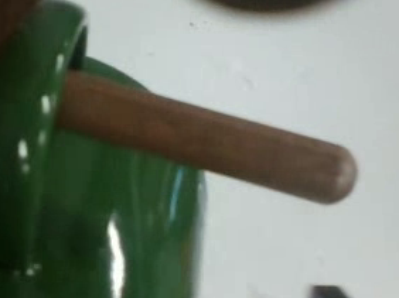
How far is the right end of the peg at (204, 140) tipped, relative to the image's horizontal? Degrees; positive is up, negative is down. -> -17
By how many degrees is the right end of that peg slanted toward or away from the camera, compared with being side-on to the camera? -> toward by 4 degrees
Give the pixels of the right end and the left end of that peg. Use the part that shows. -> (354, 185) and (63, 98)
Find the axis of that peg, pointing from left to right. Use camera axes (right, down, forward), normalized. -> x=0.95, y=0.30, z=-0.08
